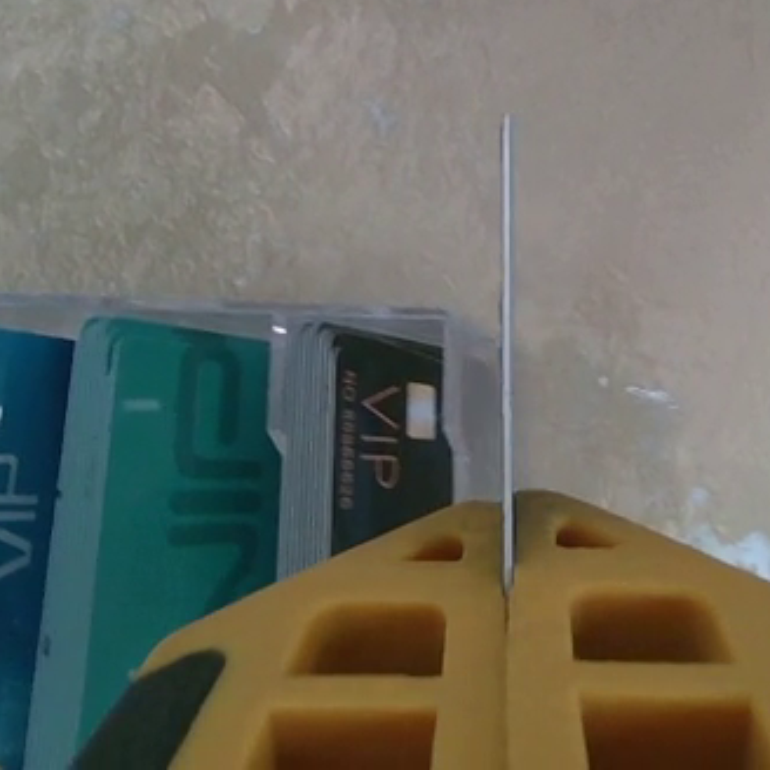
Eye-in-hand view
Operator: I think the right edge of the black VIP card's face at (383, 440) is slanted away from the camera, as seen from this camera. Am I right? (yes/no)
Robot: yes
